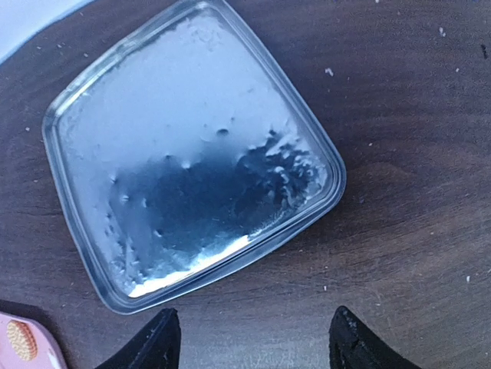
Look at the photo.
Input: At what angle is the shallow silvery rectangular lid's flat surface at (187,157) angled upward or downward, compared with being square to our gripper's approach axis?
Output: 30 degrees up.
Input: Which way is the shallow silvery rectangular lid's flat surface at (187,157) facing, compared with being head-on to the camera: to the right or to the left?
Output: Left.
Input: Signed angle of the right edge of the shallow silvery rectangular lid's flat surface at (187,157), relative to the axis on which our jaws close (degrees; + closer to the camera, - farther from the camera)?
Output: 7
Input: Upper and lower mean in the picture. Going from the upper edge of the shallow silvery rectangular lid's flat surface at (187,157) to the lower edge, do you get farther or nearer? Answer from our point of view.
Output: Nearer.
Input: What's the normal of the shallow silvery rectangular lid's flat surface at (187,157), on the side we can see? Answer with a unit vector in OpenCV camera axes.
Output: x=-0.15, y=-0.10, z=-0.98
